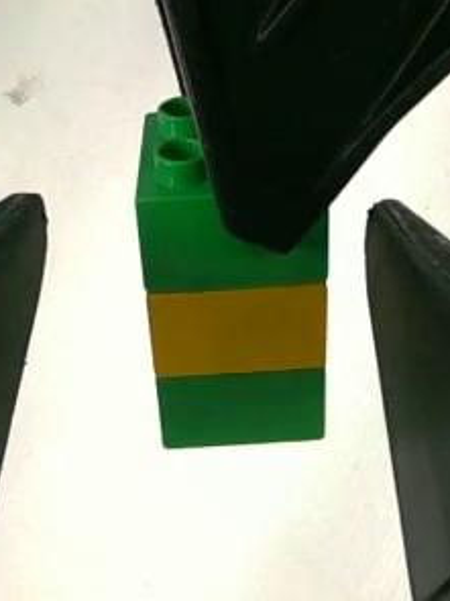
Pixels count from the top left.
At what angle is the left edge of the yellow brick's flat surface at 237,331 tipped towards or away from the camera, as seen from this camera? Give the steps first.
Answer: Normal (right, down, forward): [-0.02, 0.63, -0.77]
Result: Away by 1 degree.
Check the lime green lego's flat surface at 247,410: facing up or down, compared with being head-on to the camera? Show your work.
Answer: Normal (right, down, forward): [-0.03, 0.64, -0.76]
Result: Down.
